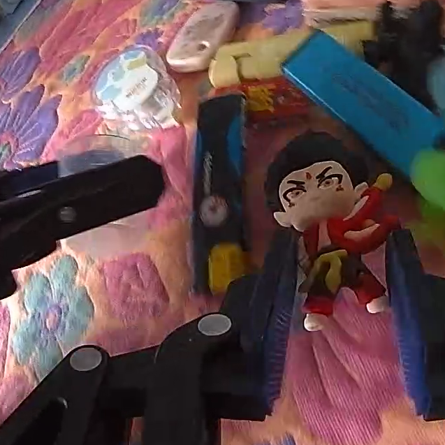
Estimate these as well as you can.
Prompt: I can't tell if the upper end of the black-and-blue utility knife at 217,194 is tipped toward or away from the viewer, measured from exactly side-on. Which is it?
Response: away

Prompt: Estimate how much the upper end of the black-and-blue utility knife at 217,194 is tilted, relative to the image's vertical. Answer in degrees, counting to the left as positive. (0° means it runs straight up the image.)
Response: 1

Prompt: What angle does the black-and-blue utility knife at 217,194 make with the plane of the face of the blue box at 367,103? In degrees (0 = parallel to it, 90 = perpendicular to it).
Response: 5°

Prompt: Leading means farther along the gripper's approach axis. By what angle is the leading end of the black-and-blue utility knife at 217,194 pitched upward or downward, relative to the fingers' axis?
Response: 46° up

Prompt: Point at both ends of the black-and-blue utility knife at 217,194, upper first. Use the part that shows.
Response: 218,92 and 221,295

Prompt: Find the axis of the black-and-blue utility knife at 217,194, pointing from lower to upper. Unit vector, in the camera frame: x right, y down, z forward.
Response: x=-0.02, y=-0.95, z=0.30

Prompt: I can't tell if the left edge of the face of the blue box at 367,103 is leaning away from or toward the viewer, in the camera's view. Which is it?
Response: away

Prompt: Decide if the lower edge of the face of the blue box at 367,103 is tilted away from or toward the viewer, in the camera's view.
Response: toward

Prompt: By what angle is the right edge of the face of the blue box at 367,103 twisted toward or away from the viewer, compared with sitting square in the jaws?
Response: 16° toward

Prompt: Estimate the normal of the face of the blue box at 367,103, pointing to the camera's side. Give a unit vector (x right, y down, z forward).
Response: x=-0.50, y=-0.16, z=-0.85

